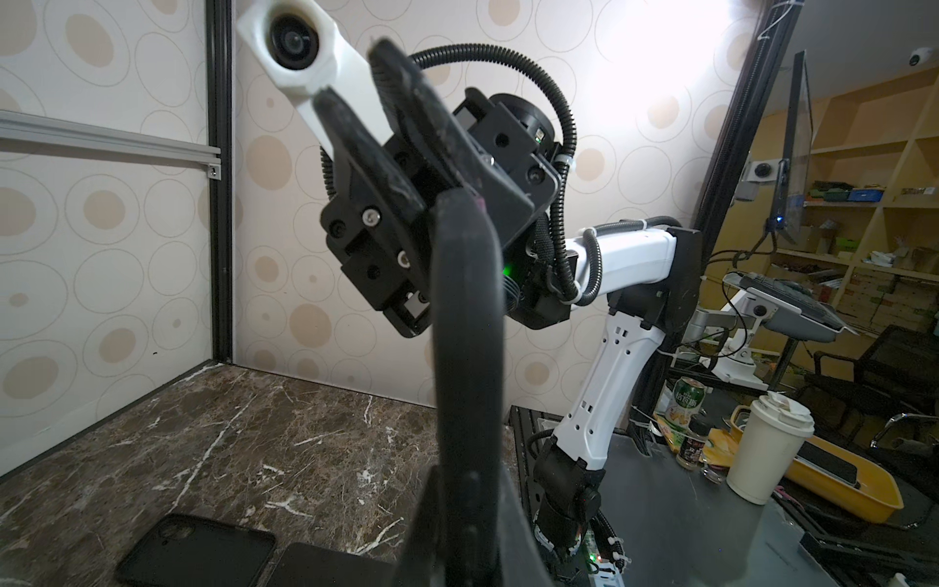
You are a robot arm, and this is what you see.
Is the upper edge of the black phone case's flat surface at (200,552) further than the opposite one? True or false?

true

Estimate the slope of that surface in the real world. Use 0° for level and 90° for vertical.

1°

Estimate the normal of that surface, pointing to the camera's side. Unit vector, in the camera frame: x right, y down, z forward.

(0.19, -0.94, -0.28)

